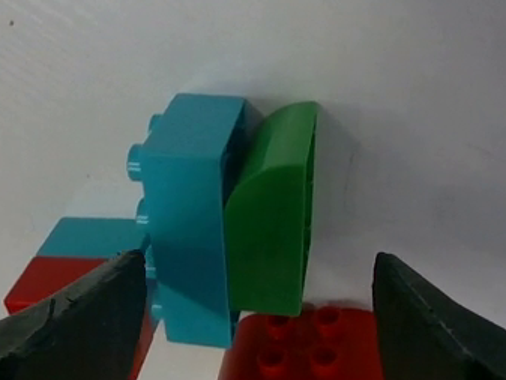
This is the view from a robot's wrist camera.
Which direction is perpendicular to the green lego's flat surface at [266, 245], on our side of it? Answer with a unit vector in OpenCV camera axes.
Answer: (-0.20, 0.55, -0.81)
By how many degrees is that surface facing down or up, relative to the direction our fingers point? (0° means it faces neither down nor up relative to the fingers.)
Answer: 16° up
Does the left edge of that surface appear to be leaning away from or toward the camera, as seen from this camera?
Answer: away from the camera
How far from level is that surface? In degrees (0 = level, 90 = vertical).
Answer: 2°
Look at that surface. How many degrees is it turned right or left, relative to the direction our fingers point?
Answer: 9° left
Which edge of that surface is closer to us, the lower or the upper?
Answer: the upper edge
